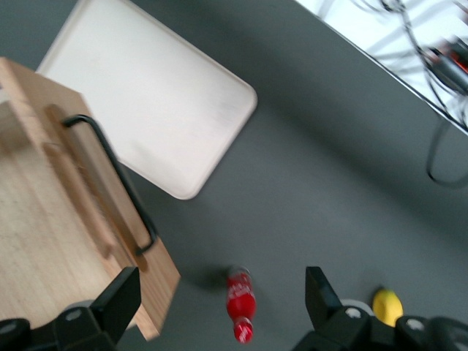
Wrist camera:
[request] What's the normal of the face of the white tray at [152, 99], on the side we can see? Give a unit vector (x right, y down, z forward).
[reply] [0.03, 0.10, -0.99]
